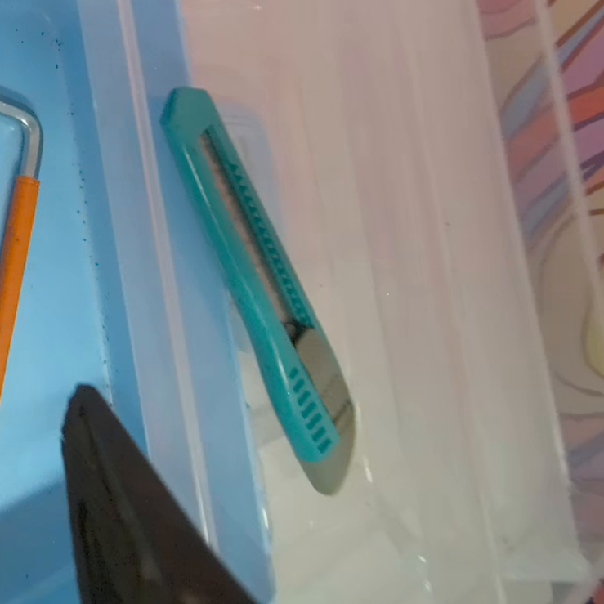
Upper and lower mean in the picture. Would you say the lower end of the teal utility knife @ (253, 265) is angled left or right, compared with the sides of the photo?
Right
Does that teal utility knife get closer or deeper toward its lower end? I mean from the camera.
Deeper
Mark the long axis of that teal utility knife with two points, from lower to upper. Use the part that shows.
(349, 492) and (179, 88)
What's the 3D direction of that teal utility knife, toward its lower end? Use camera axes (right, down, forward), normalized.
(0.26, 0.80, 0.54)
